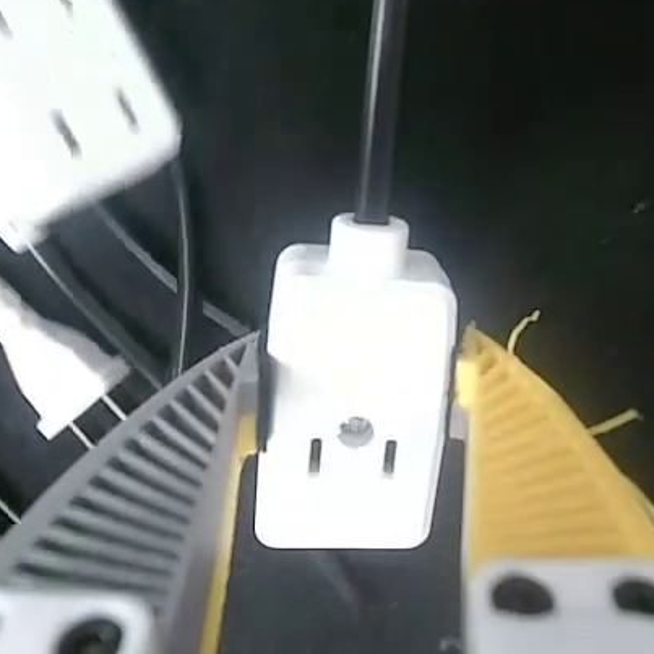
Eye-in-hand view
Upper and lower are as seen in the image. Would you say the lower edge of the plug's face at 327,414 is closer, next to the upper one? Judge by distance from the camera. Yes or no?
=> No.
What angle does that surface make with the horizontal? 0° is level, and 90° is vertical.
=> 7°.
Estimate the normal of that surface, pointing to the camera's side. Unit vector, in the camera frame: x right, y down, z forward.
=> (-0.01, 0.36, -0.93)
